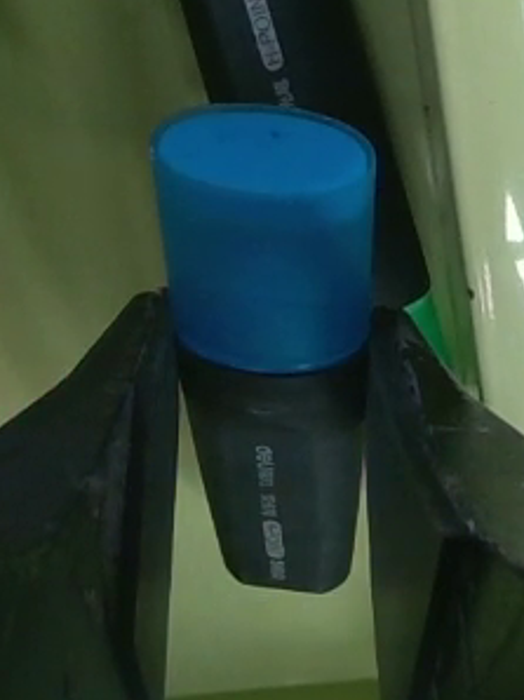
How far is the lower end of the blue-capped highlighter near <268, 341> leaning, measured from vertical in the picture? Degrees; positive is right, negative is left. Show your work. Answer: Ends: lower <281, 594>; upper <255, 103>
Result: 3
